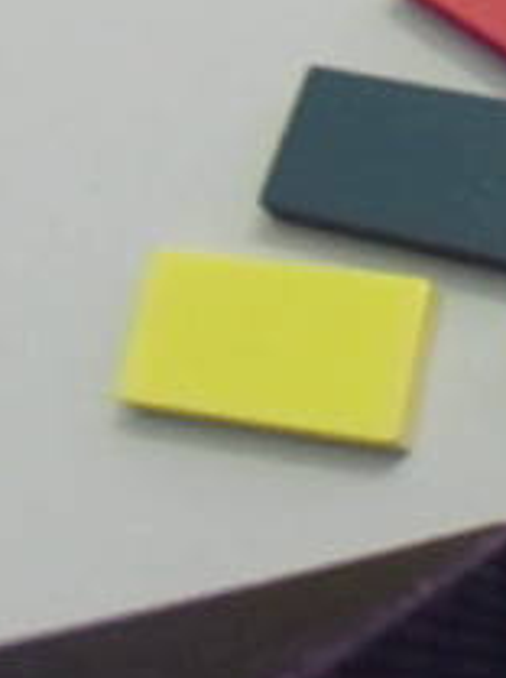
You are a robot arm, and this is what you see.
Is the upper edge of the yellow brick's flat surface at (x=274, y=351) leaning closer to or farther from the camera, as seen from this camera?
Farther

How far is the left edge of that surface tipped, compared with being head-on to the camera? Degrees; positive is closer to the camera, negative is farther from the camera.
-26

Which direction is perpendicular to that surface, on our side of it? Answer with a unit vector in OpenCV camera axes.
(-0.43, -0.27, -0.86)

